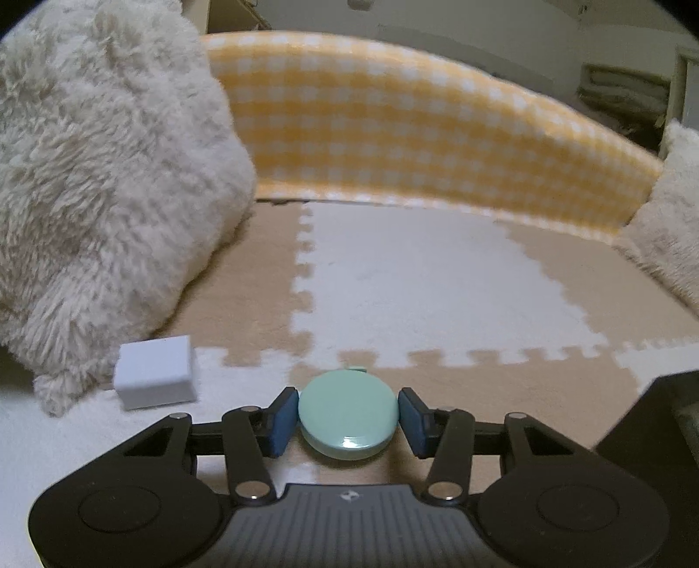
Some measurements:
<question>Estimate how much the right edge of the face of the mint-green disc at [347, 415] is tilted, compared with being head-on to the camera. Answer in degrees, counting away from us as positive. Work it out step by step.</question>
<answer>Normal (right, down, forward): (0.03, -0.81, -0.58)
Result: 1</answer>
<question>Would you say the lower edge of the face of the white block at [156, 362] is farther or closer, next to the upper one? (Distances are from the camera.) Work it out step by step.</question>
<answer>Normal (right, down, forward): (0.13, -0.80, -0.59)
Result: closer</answer>
